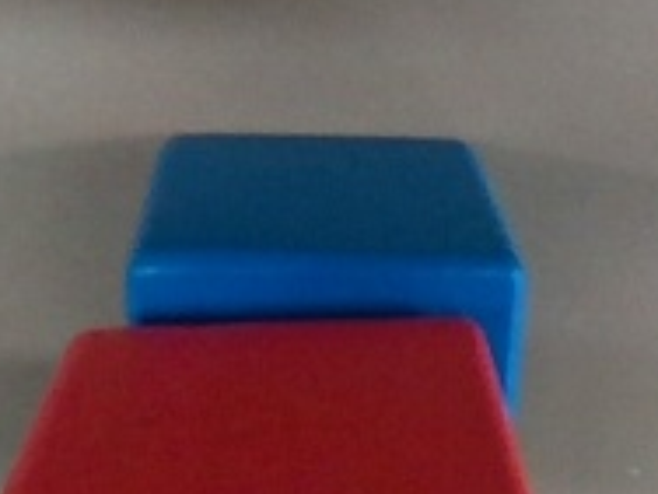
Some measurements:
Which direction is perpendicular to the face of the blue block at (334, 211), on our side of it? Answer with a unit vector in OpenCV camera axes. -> (0.04, -0.91, -0.41)
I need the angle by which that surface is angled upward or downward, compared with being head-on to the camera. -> 67° up.
